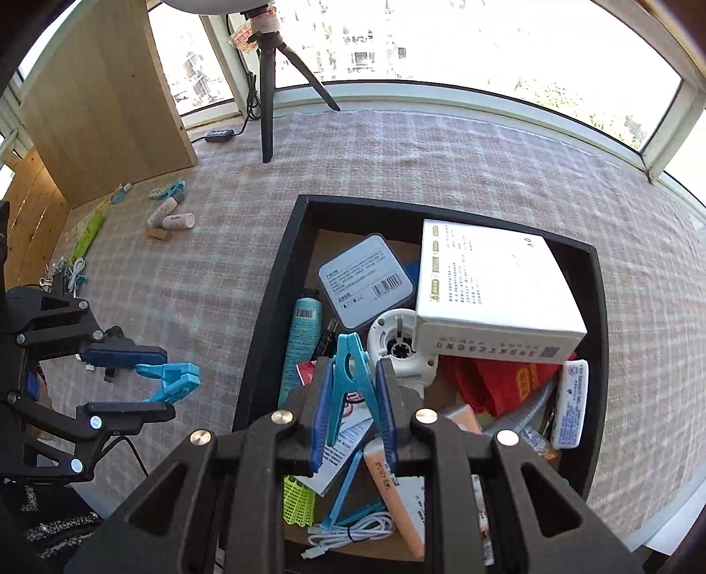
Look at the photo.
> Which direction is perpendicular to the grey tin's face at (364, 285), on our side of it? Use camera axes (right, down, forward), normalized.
x=-0.22, y=-0.39, z=-0.89
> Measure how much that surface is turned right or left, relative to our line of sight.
12 degrees left
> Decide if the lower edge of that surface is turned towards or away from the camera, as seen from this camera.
towards the camera
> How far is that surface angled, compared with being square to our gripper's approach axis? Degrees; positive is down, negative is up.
-37
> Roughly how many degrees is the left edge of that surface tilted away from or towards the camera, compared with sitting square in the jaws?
13 degrees away from the camera
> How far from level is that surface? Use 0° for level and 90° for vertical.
8 degrees
